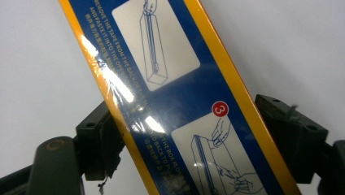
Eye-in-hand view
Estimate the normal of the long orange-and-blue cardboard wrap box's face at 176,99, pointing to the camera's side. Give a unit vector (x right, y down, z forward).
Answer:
(-0.11, 0.04, -0.99)
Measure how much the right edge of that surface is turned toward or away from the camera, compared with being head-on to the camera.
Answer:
5 degrees toward
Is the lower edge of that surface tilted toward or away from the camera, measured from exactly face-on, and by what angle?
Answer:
3 degrees away
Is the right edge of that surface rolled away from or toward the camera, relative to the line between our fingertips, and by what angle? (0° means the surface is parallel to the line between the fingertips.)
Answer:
7 degrees toward
